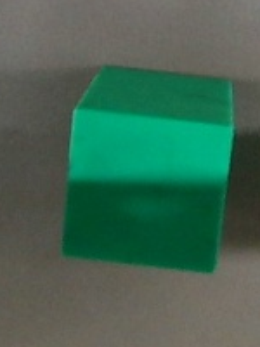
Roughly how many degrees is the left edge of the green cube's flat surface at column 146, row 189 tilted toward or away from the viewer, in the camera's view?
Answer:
Away by 8 degrees.
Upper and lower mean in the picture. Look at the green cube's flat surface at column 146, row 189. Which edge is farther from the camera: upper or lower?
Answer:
Lower.
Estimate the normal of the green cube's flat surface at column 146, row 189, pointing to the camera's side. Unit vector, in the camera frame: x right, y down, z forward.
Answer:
(-0.15, 0.39, -0.91)
